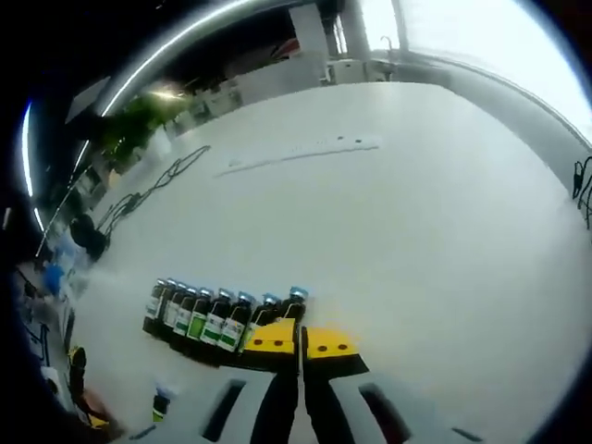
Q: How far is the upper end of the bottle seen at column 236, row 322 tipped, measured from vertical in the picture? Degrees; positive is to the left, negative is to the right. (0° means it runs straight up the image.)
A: -23
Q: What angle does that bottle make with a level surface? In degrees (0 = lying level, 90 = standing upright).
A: 4°
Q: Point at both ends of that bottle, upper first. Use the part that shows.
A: column 248, row 294 and column 225, row 350
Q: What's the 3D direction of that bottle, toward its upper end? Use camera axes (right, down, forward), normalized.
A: [0.30, -0.72, 0.62]
